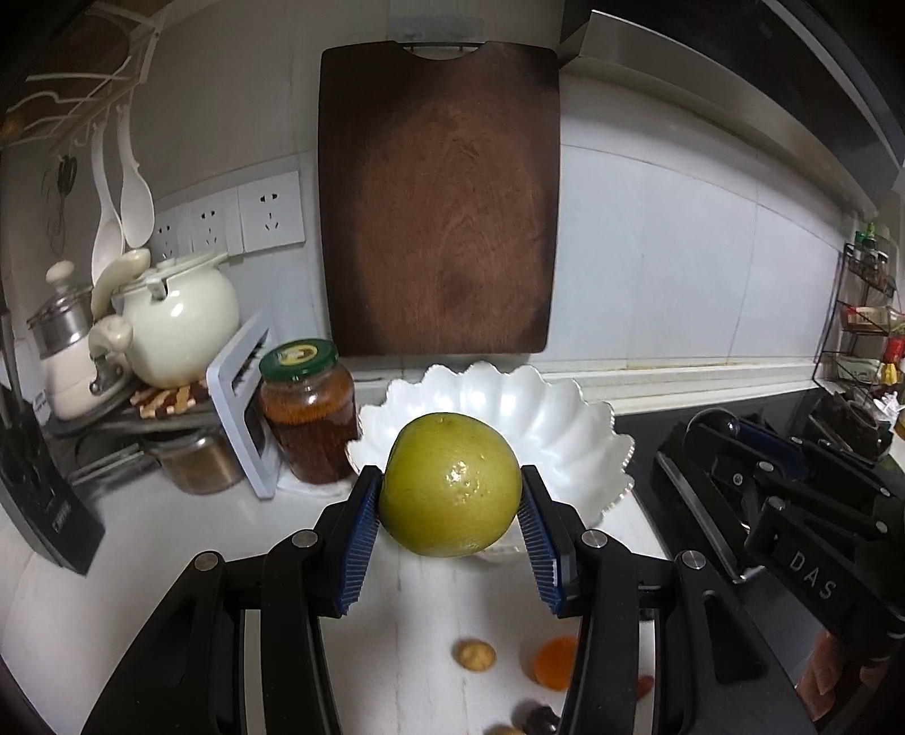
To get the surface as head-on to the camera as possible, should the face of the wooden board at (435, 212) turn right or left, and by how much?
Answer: turn it 1° left
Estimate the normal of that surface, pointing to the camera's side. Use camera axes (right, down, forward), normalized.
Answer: (0.06, 0.45, -0.89)
